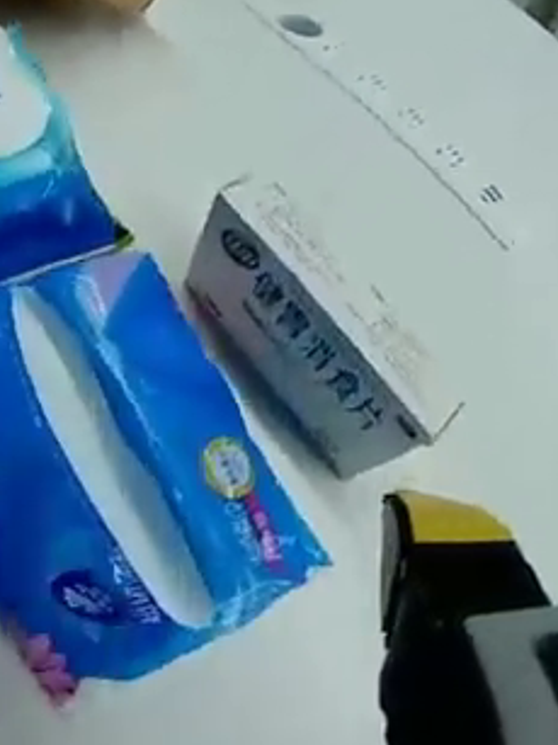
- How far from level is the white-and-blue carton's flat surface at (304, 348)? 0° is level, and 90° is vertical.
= 86°
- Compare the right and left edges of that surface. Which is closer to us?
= the right edge
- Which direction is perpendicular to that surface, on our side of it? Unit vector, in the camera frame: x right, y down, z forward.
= x=-0.68, y=0.50, z=-0.55
